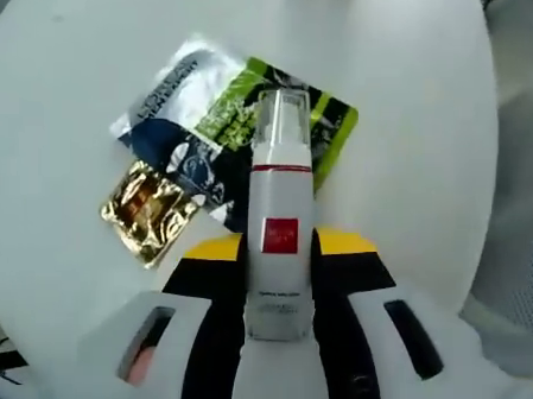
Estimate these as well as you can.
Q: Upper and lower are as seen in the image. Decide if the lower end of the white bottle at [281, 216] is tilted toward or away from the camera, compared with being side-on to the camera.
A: toward the camera
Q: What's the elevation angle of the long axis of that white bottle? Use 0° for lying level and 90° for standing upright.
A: 8°
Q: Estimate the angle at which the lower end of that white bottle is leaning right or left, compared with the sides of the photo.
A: left by 2°
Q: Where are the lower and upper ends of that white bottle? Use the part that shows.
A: [275, 341] and [285, 89]
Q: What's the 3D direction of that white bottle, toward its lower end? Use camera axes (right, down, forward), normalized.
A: [-0.06, 0.97, -0.24]
